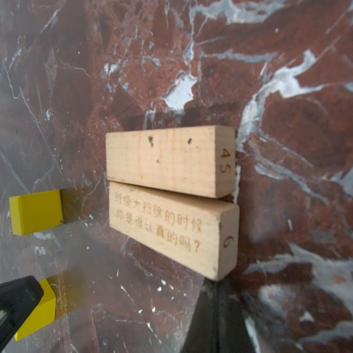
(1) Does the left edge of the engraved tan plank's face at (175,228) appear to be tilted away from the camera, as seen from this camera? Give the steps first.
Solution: Normal (right, down, forward): (-0.72, 0.10, -0.69)
Result: yes
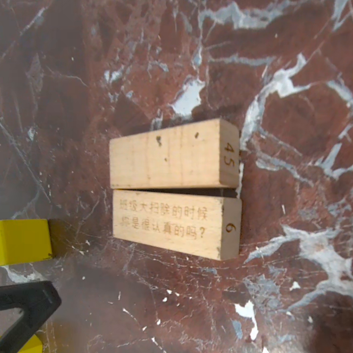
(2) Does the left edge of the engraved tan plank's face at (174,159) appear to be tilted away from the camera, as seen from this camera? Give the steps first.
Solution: Normal (right, down, forward): (-0.73, -0.09, -0.68)
Result: yes
